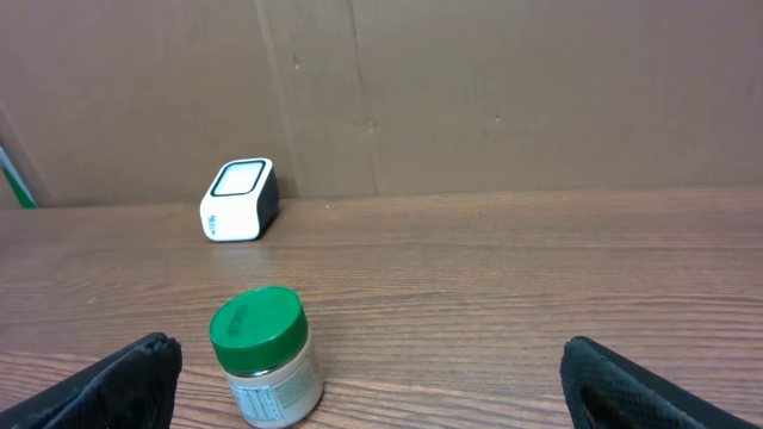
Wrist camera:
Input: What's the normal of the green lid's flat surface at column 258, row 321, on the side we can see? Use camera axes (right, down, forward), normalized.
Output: x=-0.13, y=-0.89, z=-0.44
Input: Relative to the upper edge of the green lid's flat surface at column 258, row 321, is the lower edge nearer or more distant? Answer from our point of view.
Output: nearer
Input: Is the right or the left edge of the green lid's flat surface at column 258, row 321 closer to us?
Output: the right edge
